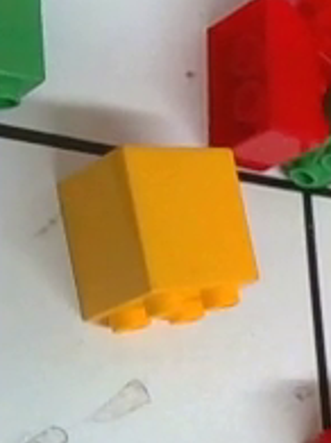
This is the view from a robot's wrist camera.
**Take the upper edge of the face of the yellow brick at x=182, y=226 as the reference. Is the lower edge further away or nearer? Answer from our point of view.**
nearer

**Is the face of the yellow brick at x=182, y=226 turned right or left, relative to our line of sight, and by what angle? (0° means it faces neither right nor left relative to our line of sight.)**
32 degrees right

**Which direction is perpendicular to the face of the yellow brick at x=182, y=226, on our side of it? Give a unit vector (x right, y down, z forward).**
(0.49, -0.28, -0.82)

